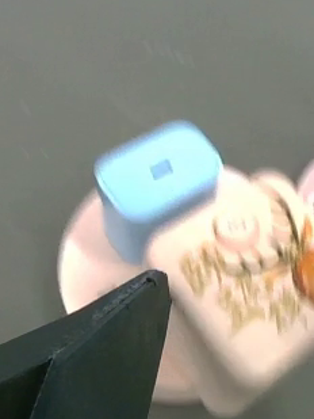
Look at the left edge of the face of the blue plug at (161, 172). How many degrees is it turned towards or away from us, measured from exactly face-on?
Towards by 4°.

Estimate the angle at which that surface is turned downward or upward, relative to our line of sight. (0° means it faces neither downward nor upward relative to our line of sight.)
Up by 31°.

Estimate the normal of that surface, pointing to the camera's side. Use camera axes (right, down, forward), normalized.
[0.05, -0.46, -0.89]

